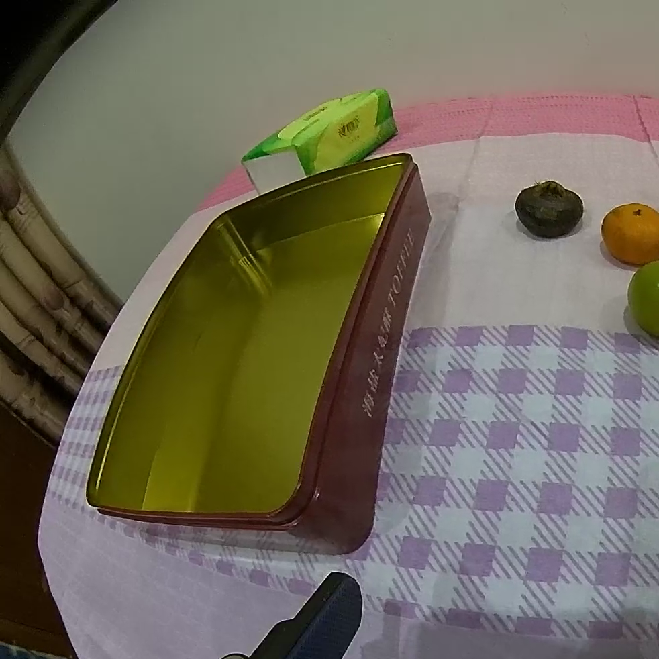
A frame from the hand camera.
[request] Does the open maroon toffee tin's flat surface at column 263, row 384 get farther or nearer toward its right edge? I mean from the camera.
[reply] nearer
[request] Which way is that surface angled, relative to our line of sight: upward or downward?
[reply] upward
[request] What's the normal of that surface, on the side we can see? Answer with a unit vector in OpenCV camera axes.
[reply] x=-0.45, y=-0.63, z=-0.64
